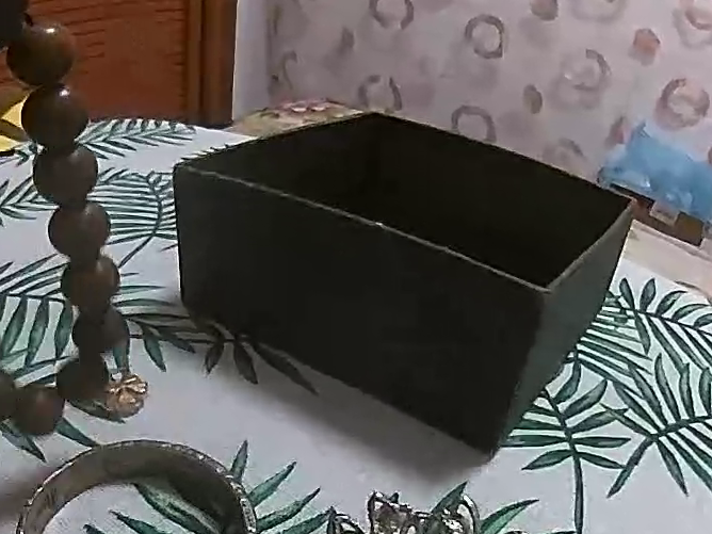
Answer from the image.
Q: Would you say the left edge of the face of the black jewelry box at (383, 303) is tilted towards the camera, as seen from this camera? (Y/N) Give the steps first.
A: Normal (right, down, forward): x=-0.54, y=0.33, z=-0.78
Result: N
